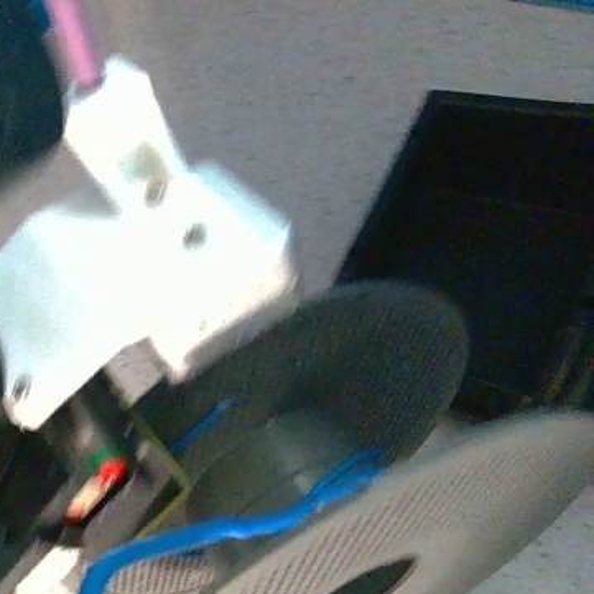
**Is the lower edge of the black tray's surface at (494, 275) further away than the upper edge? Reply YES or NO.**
NO

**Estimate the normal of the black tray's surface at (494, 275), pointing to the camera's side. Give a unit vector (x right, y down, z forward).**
x=-0.06, y=-0.54, z=-0.84

